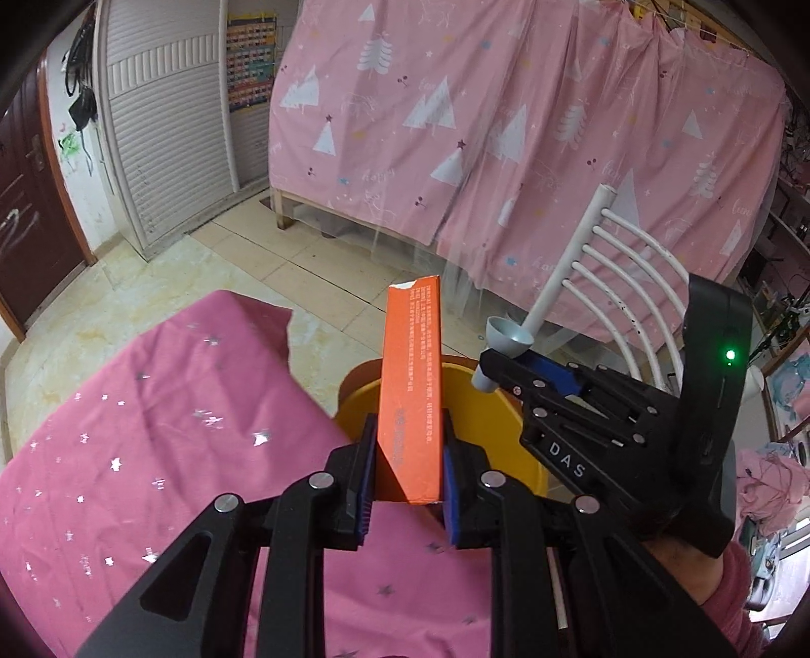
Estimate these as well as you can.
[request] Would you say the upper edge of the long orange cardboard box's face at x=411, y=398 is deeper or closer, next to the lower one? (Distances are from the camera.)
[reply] Deeper.
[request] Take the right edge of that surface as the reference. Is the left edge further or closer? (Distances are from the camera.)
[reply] Further.
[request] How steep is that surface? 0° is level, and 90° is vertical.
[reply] 29 deg.
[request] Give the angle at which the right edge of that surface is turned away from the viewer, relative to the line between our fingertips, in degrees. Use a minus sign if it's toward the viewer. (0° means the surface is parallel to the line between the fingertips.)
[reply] -22
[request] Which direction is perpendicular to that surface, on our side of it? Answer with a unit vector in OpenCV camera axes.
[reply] (-0.37, -0.52, -0.77)
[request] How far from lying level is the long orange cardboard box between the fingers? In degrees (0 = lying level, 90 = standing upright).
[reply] 6 deg.
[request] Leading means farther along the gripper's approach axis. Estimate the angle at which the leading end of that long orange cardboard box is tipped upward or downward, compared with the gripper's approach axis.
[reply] 44 deg up.
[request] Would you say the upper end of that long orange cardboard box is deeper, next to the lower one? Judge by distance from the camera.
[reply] Yes.
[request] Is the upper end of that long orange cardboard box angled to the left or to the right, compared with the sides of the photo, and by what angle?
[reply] 2 deg right.
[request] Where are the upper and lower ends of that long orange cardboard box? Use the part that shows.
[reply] x=414, y=275 and x=407, y=503
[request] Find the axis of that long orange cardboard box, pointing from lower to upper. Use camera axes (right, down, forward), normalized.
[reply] (0.04, -0.84, 0.55)
